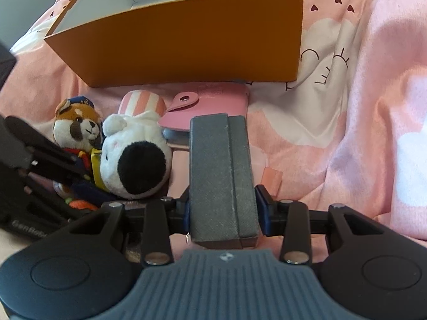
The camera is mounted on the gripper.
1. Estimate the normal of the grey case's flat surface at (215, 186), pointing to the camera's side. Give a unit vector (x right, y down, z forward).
(-0.14, -0.40, -0.91)
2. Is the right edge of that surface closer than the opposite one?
yep
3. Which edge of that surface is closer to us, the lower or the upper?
the lower edge
